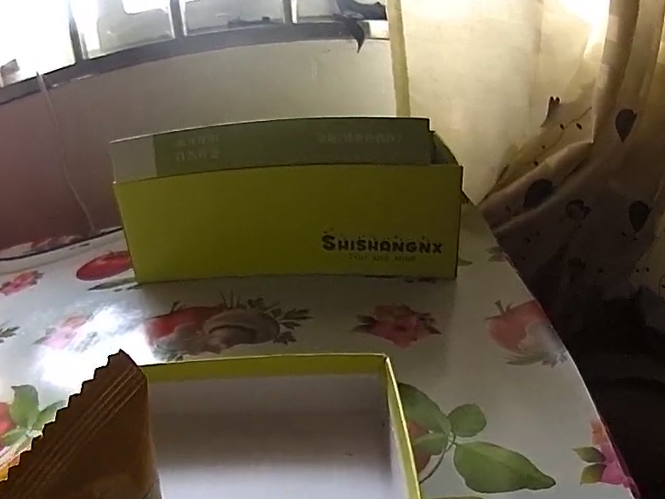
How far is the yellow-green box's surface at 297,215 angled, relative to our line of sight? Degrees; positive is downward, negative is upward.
20

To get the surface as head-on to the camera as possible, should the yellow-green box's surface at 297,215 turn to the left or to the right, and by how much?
turn it 7 degrees to the right

